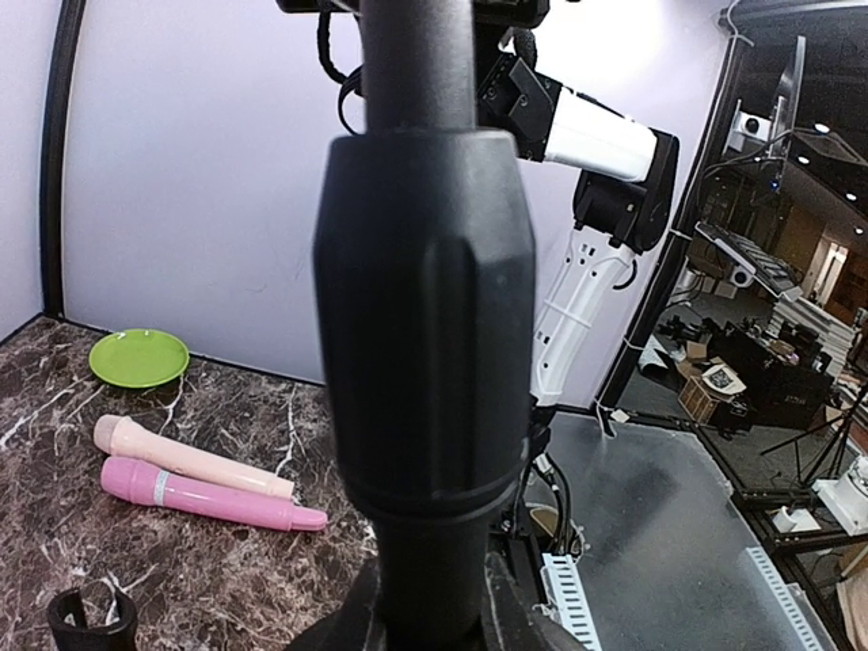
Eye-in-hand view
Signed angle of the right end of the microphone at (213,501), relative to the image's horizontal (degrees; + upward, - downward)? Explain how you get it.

Ends: right (327,522); left (101,472)
Result: -13

